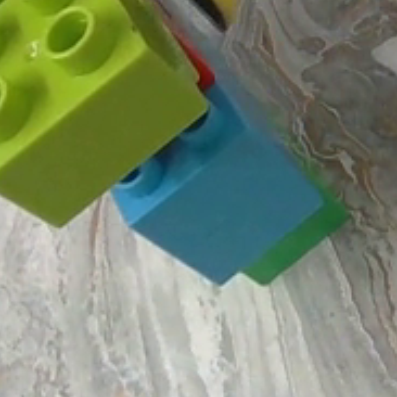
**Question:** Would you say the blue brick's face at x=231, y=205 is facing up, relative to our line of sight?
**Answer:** No

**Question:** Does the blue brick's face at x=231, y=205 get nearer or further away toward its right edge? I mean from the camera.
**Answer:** Further away

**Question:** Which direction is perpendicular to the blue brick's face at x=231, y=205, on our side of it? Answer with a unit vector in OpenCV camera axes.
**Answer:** [0.36, 0.68, -0.64]

